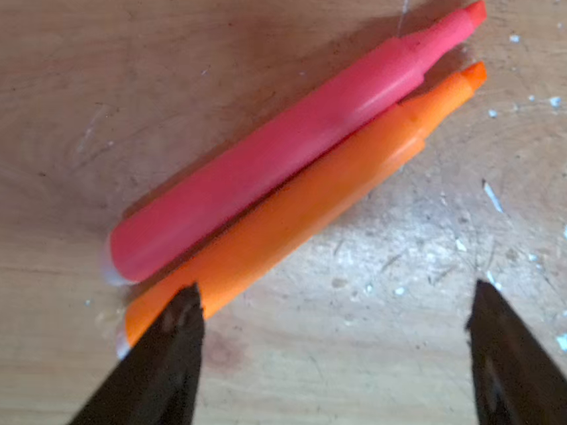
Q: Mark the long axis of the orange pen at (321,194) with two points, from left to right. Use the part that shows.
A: (126,340) and (487,69)
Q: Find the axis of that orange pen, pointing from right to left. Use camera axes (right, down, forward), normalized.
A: (-0.81, 0.54, 0.22)
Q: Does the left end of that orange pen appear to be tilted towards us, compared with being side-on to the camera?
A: no
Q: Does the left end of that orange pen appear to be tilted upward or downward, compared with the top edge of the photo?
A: downward
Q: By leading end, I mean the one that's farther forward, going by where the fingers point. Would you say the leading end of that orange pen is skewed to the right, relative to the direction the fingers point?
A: yes
